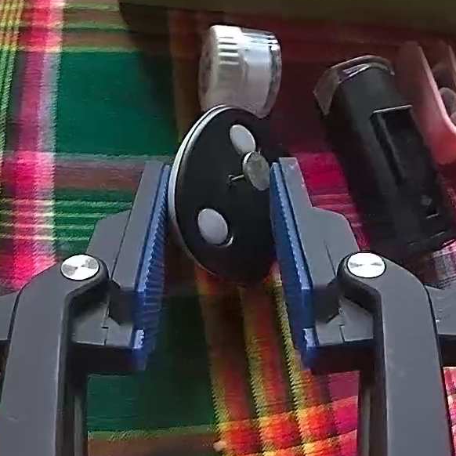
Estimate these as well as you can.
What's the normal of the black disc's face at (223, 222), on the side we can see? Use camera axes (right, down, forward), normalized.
[0.56, 0.08, -0.82]
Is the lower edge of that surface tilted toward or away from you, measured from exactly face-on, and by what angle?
5 degrees away from me
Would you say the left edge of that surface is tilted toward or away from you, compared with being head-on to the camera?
Toward me
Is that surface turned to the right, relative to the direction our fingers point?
Yes
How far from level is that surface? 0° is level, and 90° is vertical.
29 degrees
